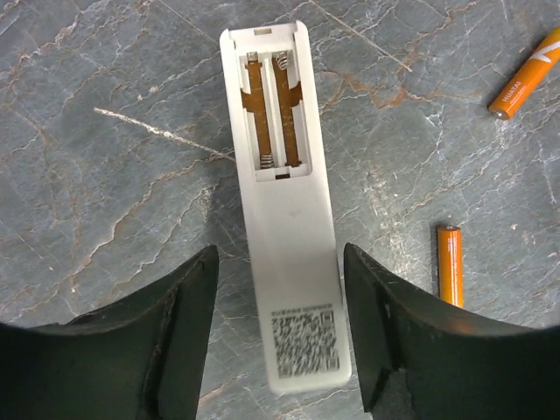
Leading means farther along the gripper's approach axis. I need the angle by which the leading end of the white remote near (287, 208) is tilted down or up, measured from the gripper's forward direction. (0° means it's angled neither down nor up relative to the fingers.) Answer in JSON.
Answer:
{"direction": "up", "degrees": 45}
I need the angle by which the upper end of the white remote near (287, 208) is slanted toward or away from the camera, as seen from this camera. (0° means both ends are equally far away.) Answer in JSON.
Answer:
{"direction": "toward", "degrees": 6}
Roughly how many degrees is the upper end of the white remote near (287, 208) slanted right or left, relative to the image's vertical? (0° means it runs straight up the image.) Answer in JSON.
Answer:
{"direction": "left", "degrees": 7}
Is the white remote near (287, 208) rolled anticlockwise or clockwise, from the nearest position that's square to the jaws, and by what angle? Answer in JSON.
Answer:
{"direction": "anticlockwise", "degrees": 9}
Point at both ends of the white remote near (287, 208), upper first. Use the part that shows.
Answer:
(265, 24) and (309, 391)
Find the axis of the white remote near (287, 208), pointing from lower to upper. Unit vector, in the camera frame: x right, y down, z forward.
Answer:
[-0.12, -0.99, -0.08]
